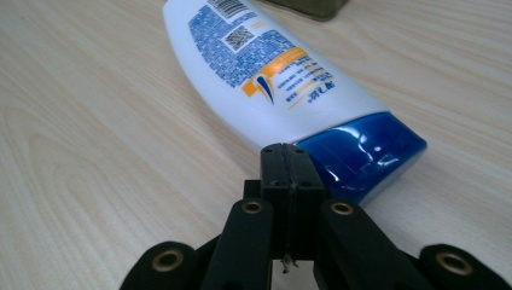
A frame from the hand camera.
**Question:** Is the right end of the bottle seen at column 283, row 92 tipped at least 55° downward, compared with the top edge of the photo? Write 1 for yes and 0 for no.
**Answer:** 0

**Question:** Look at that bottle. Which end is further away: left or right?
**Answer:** The left end.

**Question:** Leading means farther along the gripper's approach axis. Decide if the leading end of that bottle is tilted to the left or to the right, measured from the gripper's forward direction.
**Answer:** To the left.

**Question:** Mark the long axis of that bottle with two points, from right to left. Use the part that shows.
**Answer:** column 397, row 179 and column 166, row 3

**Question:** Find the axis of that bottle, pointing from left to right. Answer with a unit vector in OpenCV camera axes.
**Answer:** [0.70, 0.63, -0.34]

